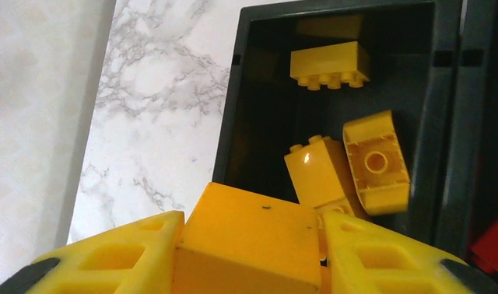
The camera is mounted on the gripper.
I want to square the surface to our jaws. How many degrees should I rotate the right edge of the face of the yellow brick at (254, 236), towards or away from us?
Turn it 4 deg towards us
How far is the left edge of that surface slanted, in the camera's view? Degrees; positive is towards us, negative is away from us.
7
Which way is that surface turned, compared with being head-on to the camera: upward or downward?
Up
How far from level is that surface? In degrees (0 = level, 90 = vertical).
67 deg
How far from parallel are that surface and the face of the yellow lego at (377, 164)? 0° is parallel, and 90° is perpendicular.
66 deg
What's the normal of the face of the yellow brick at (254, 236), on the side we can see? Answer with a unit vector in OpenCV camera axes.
x=0.08, y=-0.86, z=-0.51
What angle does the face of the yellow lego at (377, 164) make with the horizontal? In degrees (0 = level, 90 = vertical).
3 deg
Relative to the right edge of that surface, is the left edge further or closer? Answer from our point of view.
Further
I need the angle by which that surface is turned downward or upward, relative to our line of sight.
2 deg up
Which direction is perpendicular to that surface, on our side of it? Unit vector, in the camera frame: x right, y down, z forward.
x=-0.64, y=-0.08, z=-0.77
